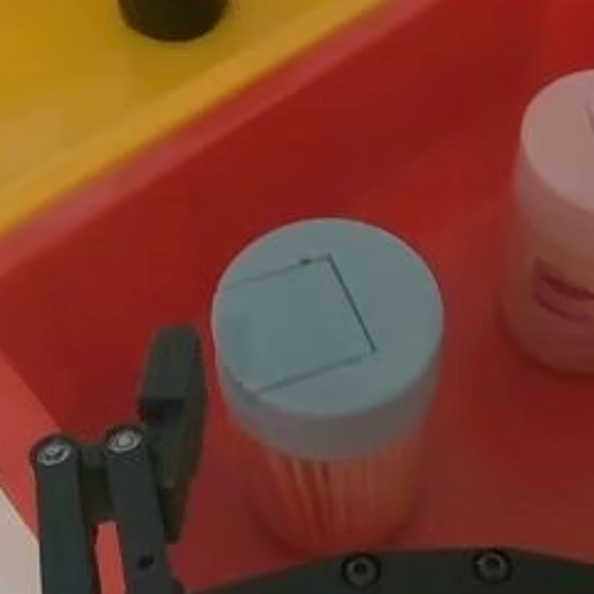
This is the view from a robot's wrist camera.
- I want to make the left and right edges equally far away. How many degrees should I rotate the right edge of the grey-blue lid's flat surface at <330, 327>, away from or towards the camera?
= 0 deg
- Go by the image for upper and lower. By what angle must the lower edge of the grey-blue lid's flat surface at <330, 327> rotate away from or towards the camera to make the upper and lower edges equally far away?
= turn it 28 deg away from the camera
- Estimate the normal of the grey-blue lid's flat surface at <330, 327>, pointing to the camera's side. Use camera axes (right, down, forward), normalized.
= (-0.03, -0.49, -0.87)
